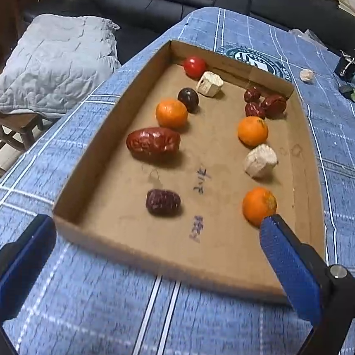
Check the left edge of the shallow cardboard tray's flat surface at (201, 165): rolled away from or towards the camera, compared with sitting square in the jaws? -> Towards
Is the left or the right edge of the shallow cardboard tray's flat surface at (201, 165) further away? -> Right
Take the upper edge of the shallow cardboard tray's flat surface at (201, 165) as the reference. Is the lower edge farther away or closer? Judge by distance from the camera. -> Closer
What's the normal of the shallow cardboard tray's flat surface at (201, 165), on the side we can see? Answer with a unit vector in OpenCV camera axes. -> [0.22, -0.57, -0.79]
